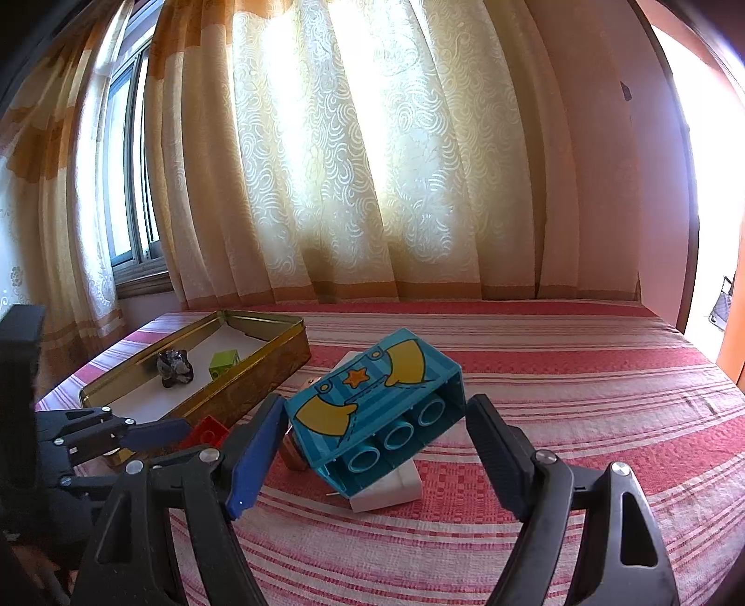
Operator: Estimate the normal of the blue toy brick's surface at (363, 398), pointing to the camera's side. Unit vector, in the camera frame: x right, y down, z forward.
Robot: x=-0.28, y=-0.80, z=-0.53
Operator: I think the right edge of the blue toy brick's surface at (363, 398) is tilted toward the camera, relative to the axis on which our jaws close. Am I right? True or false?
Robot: true
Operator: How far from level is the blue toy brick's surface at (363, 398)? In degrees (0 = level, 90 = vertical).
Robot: 18°
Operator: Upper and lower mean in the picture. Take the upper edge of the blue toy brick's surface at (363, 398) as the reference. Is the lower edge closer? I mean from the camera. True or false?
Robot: true
